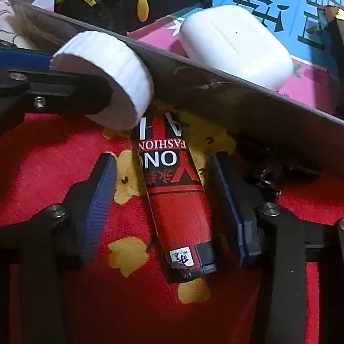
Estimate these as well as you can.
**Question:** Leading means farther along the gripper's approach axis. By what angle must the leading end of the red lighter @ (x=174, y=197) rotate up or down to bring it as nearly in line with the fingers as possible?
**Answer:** turn it 32° down

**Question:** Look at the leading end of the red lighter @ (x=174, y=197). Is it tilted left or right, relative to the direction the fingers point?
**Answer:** left

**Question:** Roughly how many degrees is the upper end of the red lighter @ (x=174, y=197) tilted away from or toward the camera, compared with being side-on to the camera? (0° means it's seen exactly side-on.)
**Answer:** 21° away from the camera

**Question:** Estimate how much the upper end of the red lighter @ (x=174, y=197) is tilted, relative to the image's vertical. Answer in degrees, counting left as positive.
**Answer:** 15

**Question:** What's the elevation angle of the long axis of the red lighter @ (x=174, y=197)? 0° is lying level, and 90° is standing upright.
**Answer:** 5°

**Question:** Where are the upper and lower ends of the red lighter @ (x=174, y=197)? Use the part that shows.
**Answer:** (x=153, y=114) and (x=197, y=278)

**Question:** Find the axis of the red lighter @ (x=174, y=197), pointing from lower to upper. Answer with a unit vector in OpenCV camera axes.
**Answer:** (-0.24, -0.88, 0.41)

